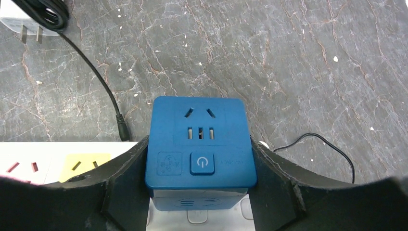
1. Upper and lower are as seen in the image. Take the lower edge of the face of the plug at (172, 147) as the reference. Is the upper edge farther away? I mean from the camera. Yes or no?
yes
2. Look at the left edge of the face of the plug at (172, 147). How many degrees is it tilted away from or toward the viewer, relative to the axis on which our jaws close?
7° toward
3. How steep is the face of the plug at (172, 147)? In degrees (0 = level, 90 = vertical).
19°
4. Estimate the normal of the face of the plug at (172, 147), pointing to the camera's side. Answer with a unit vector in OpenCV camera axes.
(0.12, -0.49, -0.86)
